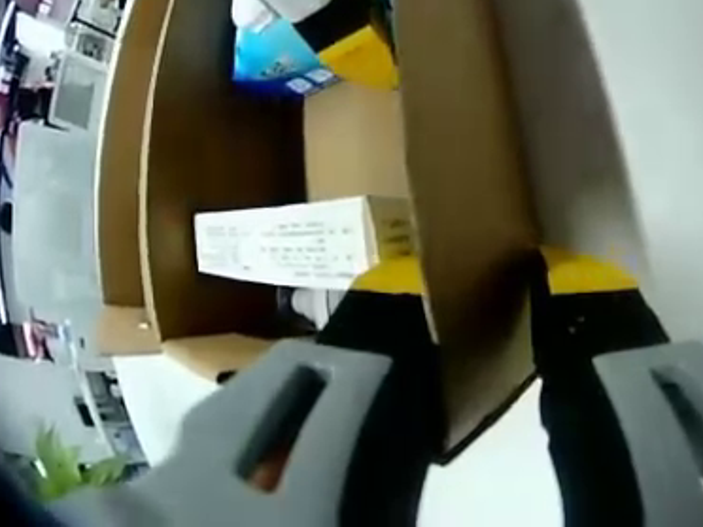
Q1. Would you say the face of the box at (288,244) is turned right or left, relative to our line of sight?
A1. left

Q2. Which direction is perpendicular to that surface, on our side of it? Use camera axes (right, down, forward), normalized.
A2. [-0.68, 0.09, -0.72]

